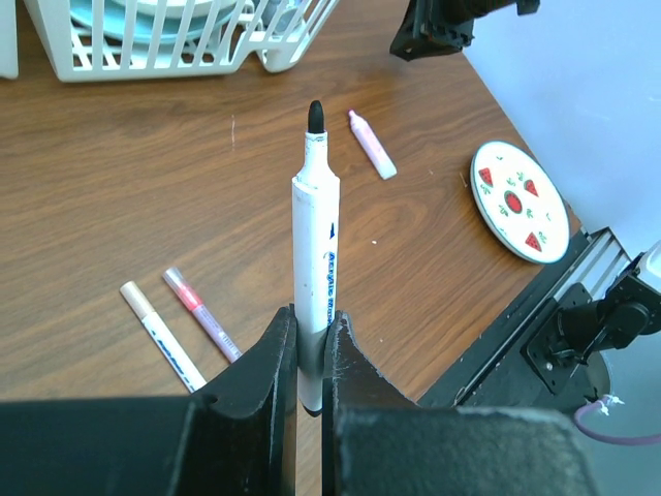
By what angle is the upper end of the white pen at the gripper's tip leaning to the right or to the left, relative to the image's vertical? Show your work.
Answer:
Ends: upper (318, 100); lower (311, 414)
Result: right by 1 degree
